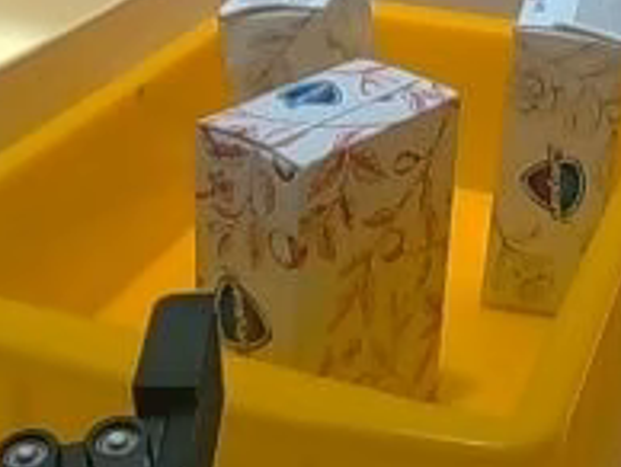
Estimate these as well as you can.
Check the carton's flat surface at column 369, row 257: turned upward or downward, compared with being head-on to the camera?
down

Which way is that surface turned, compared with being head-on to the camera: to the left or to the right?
right

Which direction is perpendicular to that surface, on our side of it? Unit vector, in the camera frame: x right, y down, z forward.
x=0.73, y=0.35, z=-0.59

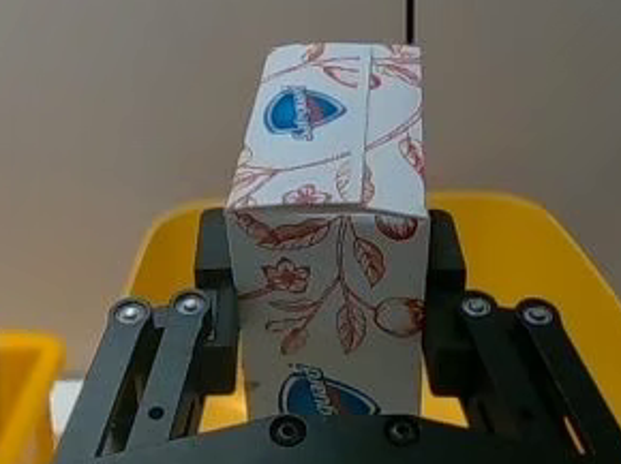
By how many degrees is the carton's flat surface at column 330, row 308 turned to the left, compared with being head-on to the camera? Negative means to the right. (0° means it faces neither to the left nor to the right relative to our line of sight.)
4

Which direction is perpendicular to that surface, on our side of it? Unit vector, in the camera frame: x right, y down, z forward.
x=-0.06, y=0.71, z=-0.70

